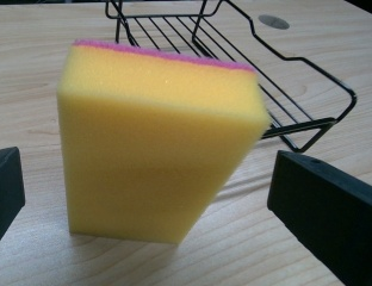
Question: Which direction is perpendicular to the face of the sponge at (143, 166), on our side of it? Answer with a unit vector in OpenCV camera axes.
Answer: x=0.09, y=0.74, z=-0.66

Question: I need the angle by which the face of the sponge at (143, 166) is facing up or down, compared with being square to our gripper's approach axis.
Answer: 31 deg down

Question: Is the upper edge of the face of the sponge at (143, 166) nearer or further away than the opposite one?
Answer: Nearer

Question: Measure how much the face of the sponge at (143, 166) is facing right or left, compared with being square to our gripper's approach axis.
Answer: 5 deg left

